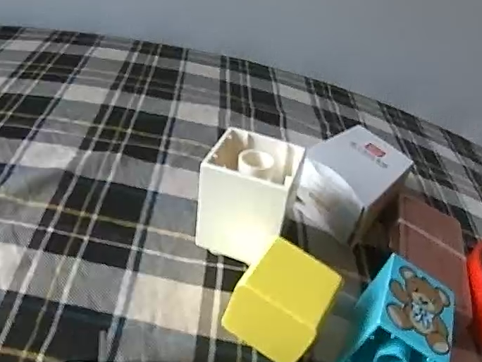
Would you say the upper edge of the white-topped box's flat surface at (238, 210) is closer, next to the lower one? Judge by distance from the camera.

yes

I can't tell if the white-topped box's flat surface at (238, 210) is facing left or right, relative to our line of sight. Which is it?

left

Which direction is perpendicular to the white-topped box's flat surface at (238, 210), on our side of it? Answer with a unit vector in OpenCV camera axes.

(-0.27, 0.51, -0.81)

